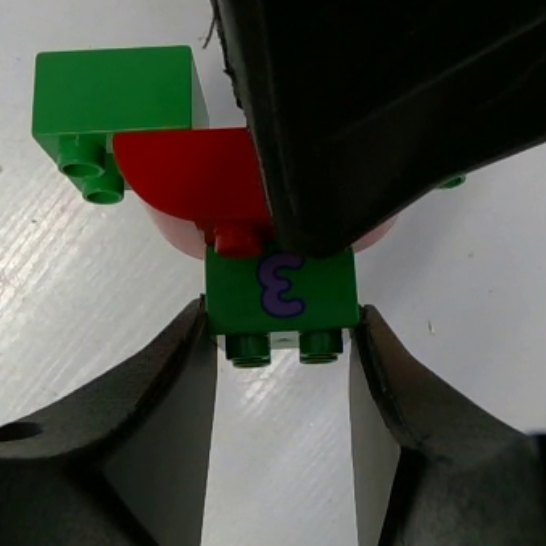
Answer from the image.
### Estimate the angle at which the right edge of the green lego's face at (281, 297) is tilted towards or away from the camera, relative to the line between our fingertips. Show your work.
Normal (right, down, forward): (-0.04, -0.10, -0.99)
Line between the fingertips: (1.00, 0.01, -0.07)
Result: 1° away

